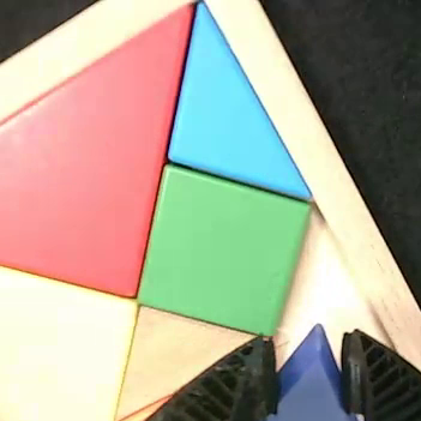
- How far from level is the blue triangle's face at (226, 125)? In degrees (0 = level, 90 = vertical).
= 1°
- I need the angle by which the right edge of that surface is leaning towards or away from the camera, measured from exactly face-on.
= 6° towards
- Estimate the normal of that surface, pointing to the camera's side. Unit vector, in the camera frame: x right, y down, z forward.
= (-0.13, 0.17, -0.98)
